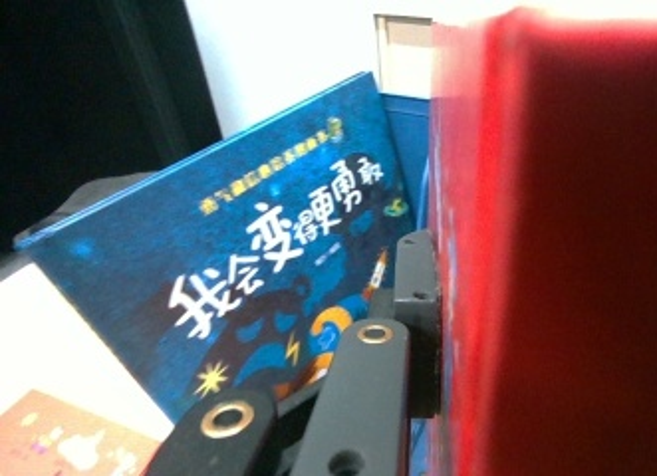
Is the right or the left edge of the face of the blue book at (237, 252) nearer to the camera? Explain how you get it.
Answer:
Normal (right, down, forward): [0.71, 0.12, -0.69]
Result: left
